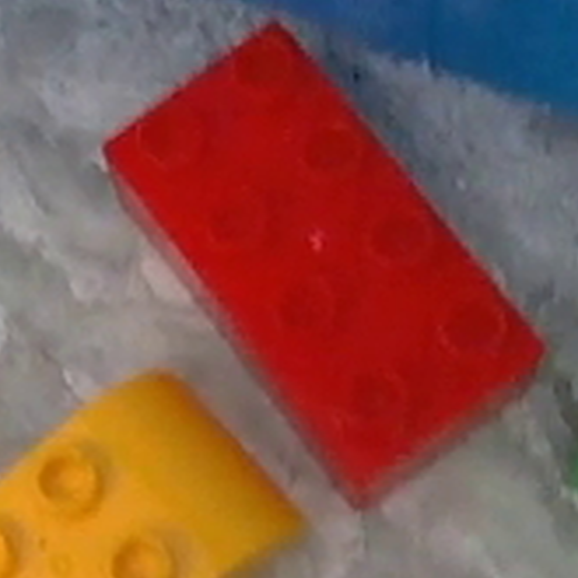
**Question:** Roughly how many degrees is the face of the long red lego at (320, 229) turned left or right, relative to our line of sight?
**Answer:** 2° left

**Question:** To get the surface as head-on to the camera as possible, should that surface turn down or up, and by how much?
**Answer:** Turn it 24° down

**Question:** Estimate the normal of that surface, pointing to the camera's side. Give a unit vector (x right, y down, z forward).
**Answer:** (-0.06, -0.36, -0.93)

